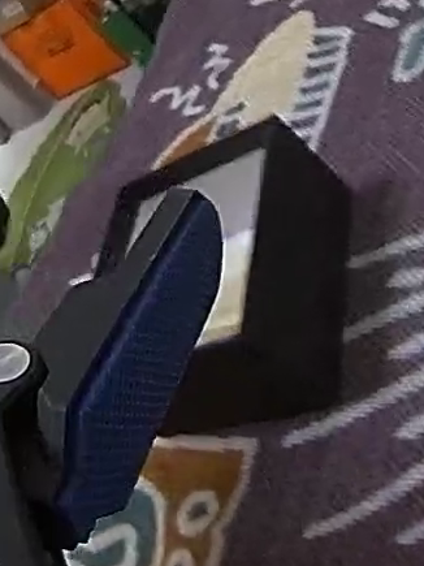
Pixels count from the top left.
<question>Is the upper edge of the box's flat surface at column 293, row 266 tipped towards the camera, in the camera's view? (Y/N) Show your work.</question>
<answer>Normal (right, down, forward): x=0.73, y=-0.26, z=-0.63
Result: N</answer>
